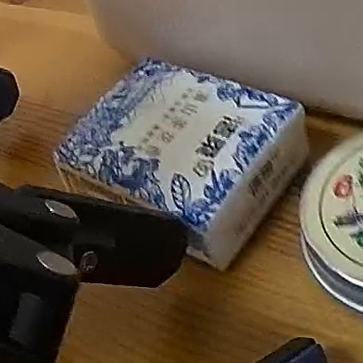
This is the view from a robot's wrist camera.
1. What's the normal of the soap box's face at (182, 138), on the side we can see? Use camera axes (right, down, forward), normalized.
x=-0.29, y=-0.66, z=-0.69
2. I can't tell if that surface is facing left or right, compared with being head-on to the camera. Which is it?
left
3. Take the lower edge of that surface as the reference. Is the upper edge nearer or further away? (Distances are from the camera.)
further away
